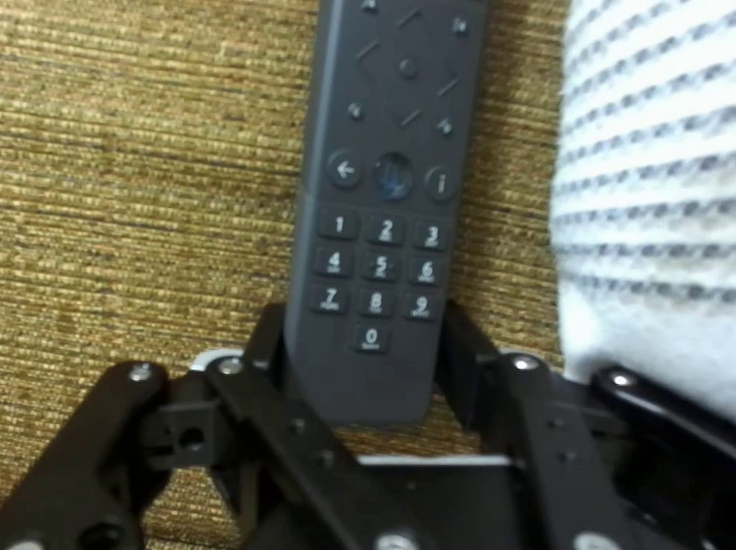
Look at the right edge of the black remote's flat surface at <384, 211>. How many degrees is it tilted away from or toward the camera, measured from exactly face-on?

Away by 20 degrees.

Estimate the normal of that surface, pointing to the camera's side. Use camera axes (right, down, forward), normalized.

[0.32, 0.11, -0.94]

